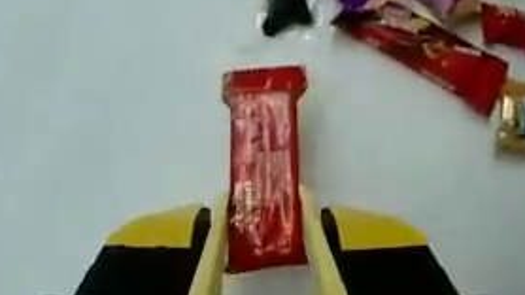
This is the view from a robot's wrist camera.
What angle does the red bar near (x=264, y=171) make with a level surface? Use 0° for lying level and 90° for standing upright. 4°
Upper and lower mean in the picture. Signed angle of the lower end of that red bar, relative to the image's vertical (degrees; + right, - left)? 0
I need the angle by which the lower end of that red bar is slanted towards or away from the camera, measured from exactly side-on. towards the camera by 25°
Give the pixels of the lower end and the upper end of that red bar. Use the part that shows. (x=265, y=274) and (x=264, y=67)
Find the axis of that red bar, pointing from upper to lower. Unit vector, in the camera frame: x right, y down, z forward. (0.00, 0.90, -0.45)
